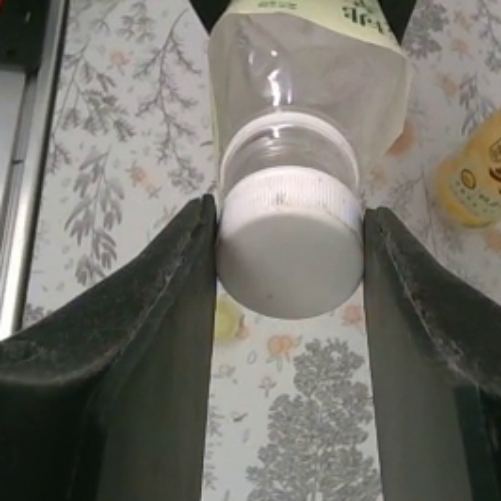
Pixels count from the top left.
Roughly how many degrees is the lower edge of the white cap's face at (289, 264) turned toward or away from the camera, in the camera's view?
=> 43 degrees away from the camera.
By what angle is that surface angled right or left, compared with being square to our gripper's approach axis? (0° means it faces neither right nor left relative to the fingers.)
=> 0 degrees.
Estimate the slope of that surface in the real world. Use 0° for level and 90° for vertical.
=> 62 degrees.
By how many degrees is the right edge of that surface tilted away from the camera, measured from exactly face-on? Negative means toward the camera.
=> -1
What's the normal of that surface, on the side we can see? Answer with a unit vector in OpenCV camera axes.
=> (-0.05, 0.67, -0.74)
